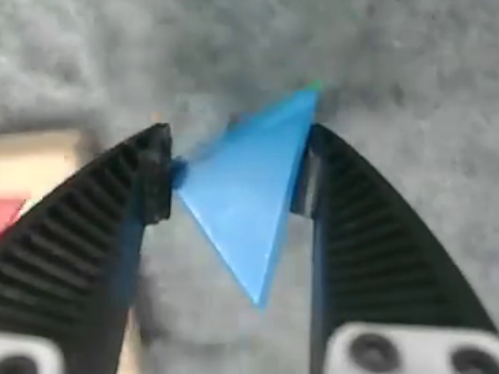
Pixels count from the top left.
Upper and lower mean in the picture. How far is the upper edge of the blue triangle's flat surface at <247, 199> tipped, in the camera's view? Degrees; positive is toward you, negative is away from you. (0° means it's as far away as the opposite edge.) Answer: 8
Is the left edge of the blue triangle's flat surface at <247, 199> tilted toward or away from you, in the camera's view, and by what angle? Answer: 3 degrees away.
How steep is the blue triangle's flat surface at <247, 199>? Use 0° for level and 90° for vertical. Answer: 30 degrees.
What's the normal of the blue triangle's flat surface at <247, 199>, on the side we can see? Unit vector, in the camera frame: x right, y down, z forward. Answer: (-0.05, 0.12, -0.99)
